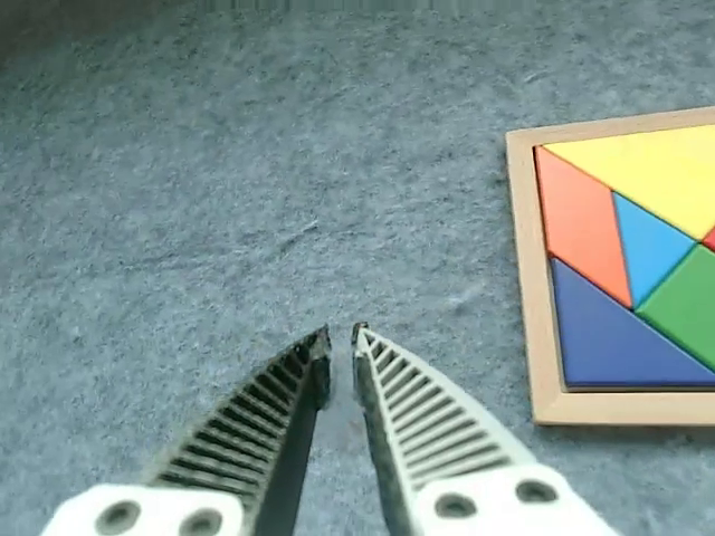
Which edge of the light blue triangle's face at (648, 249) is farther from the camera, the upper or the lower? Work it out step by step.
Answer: Normal (right, down, forward): (-0.25, -0.38, -0.89)
Result: upper
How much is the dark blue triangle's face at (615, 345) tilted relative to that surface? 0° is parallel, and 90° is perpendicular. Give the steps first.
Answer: Normal (right, down, forward): (-0.28, -0.37, -0.89)
Other normal: (-0.25, -0.38, -0.89)
Result: 2 degrees
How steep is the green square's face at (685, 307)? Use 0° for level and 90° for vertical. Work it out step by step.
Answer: Normal (right, down, forward): (-0.24, -0.38, -0.89)
Up: (-0.25, -0.39, -0.89)
Result: 1 degree
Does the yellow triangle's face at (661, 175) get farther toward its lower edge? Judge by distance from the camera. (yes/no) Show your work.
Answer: Normal (right, down, forward): (-0.25, -0.39, -0.89)
Result: no
